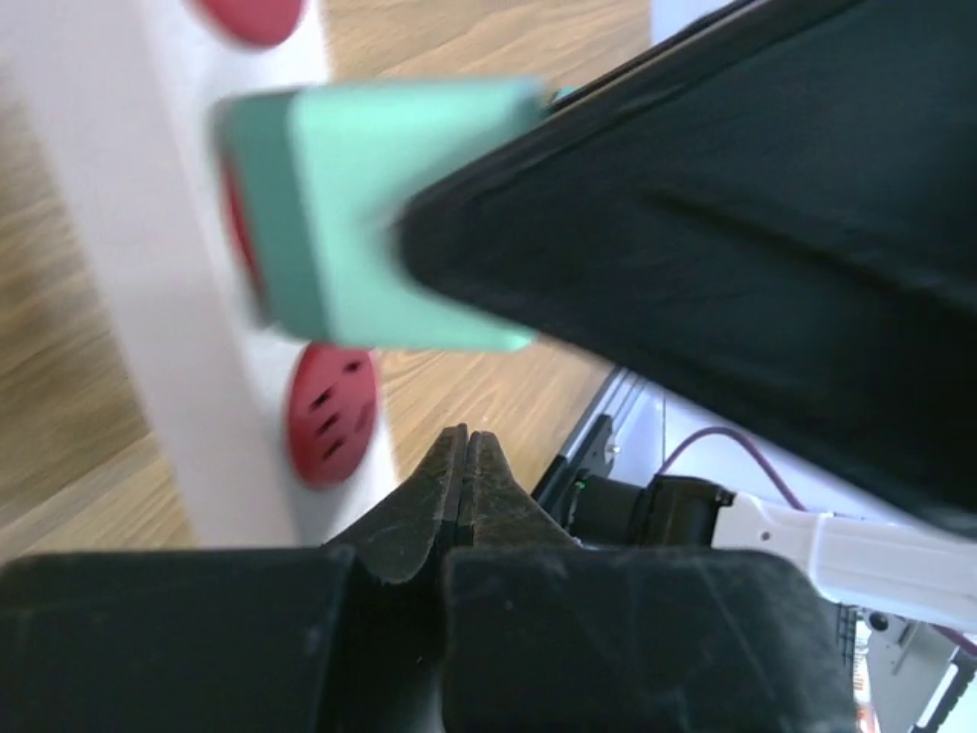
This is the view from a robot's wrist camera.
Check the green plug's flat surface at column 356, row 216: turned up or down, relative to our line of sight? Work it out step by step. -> Normal (right, down, forward): x=-0.26, y=0.45, z=-0.85
Result: Down.
